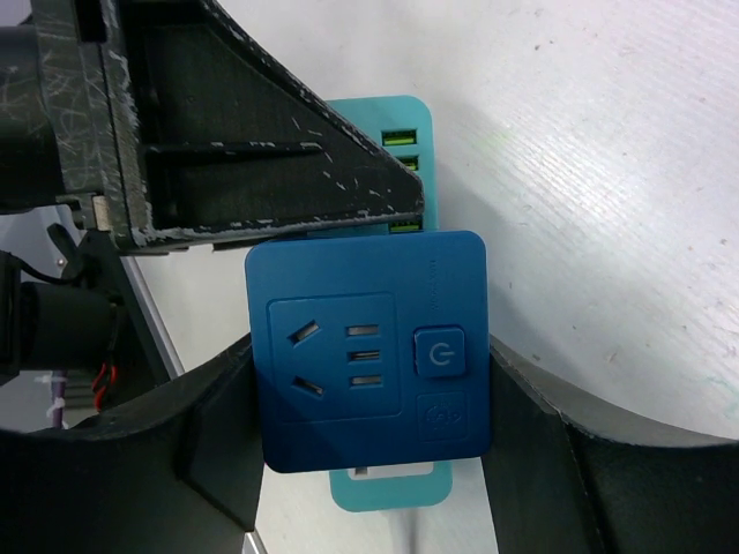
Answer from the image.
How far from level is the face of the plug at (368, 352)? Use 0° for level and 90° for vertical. 37°
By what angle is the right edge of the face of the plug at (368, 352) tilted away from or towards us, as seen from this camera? 0°
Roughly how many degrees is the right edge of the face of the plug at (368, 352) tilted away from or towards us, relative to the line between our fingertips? 2° away
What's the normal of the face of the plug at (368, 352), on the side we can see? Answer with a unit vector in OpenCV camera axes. x=0.01, y=0.06, z=-1.00
